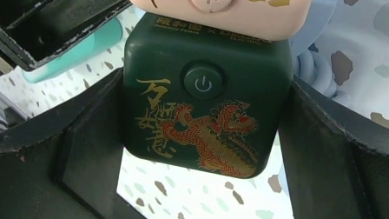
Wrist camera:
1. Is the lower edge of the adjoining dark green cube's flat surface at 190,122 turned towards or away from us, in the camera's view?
Away
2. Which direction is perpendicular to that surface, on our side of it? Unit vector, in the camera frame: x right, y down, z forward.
x=-0.14, y=0.57, z=-0.81
